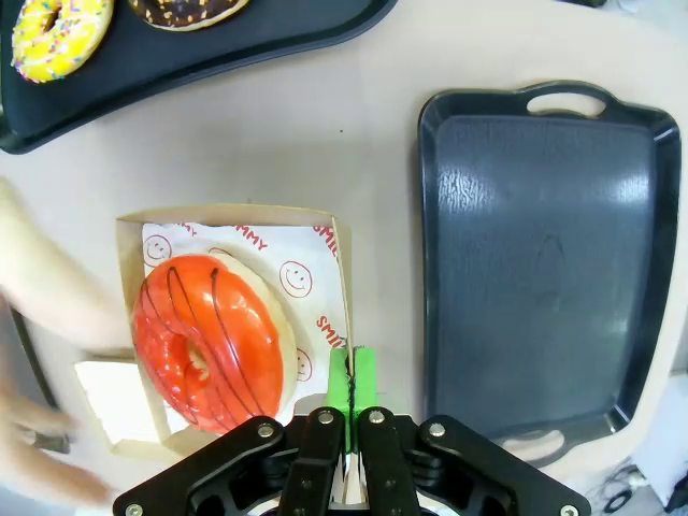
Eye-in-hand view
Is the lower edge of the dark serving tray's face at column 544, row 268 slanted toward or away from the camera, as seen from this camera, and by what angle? away by 20°
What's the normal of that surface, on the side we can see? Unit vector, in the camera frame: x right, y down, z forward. x=-0.01, y=0.29, z=-0.96
